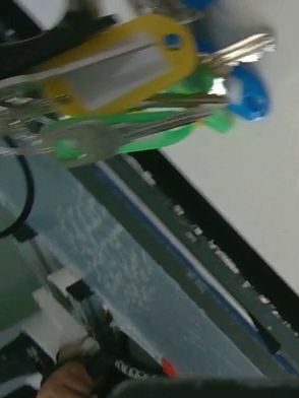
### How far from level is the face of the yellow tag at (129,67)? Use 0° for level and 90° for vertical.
58°

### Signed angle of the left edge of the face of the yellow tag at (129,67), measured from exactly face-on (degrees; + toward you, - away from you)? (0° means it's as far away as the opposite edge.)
-13

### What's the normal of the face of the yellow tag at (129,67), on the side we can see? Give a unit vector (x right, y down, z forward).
[-0.21, 0.16, -0.96]

